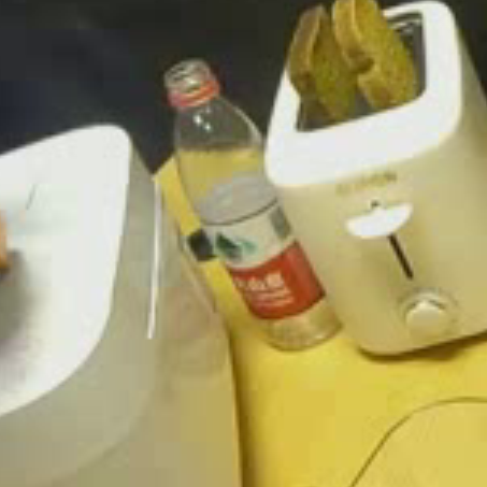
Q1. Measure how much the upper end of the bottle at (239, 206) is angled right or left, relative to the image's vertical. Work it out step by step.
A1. Ends: upper (183, 62); lower (303, 348)
Result: 23 degrees left.

